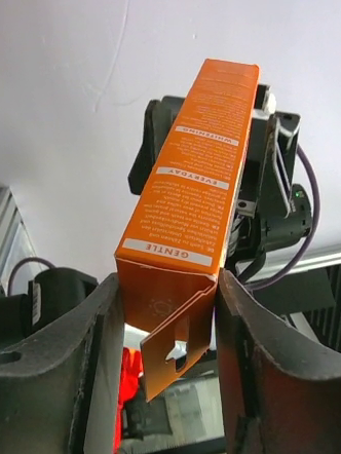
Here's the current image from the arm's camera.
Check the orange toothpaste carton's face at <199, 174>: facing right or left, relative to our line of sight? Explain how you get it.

Normal (right, down, forward): [0.09, -0.69, -0.72]
Result: Right

